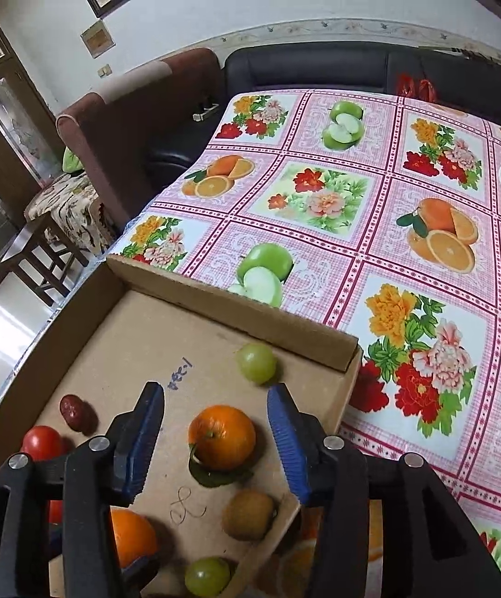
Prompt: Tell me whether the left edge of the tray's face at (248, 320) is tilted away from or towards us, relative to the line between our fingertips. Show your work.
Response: Normal (right, down, forward): (-0.48, 0.71, -0.52)
Line between the fingertips: (0.99, 0.01, 0.13)
Result: away from us

